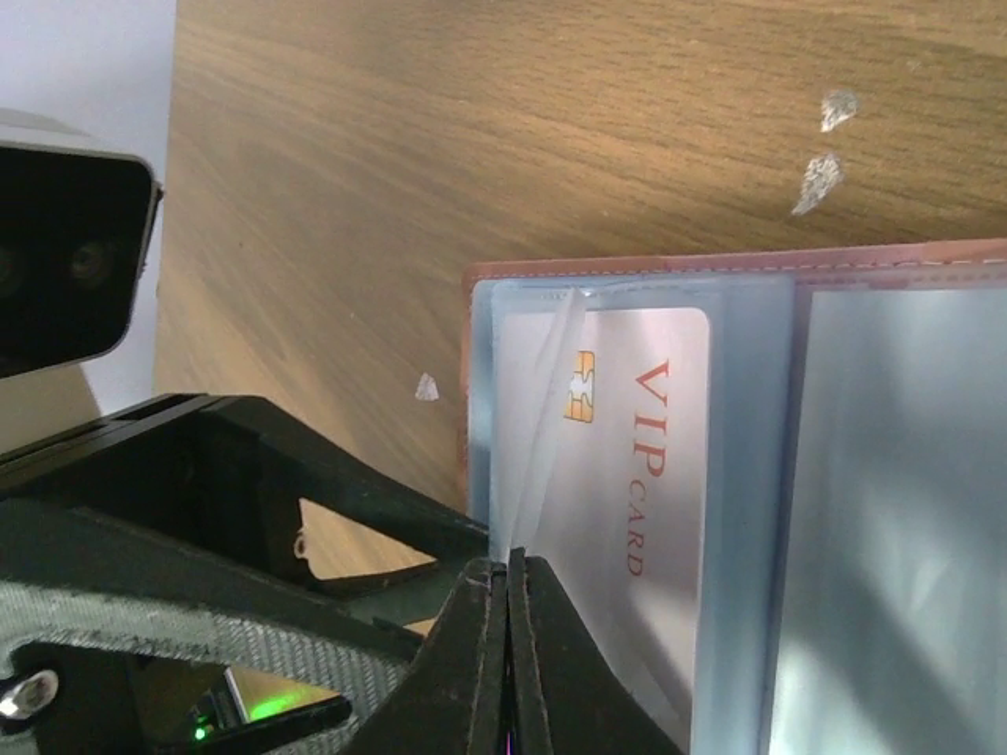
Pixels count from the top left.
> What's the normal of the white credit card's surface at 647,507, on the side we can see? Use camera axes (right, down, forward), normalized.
x=-0.62, y=0.04, z=-0.78
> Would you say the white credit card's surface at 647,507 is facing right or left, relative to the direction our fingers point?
left
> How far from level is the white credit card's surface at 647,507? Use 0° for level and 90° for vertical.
11°
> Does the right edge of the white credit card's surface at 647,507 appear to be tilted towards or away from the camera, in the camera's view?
towards
